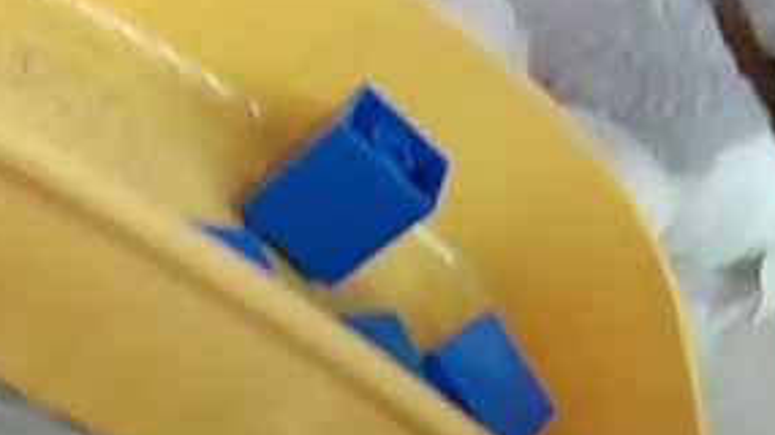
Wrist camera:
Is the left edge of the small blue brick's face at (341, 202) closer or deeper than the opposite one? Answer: deeper
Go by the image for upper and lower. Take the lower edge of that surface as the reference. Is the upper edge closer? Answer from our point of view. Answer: yes
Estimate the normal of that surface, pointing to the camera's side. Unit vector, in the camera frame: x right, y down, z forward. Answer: [-0.17, 0.45, -0.88]
